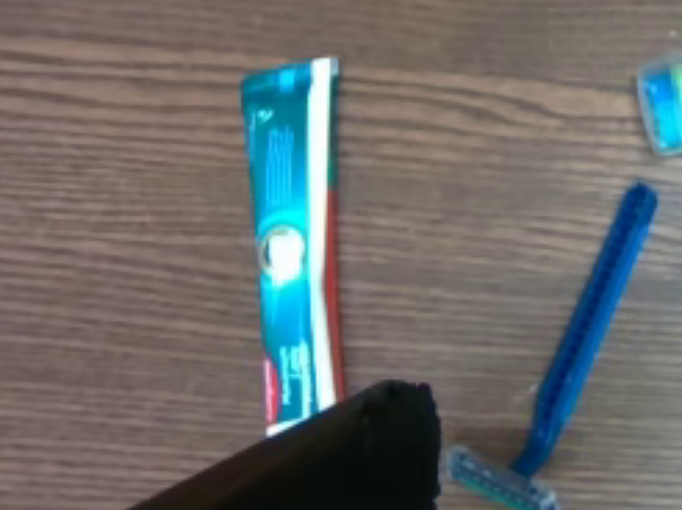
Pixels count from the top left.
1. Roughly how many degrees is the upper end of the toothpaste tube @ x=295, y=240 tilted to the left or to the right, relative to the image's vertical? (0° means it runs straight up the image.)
To the left by 4 degrees.
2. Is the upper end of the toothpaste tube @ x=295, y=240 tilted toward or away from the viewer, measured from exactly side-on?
Away from the viewer.
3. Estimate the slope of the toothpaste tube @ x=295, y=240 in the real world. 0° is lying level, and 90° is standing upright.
4 degrees.
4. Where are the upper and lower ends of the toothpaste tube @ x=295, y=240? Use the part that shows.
x=282, y=59 and x=309, y=426
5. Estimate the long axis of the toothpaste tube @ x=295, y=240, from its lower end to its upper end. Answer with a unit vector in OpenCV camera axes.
(-0.11, -0.96, 0.25)
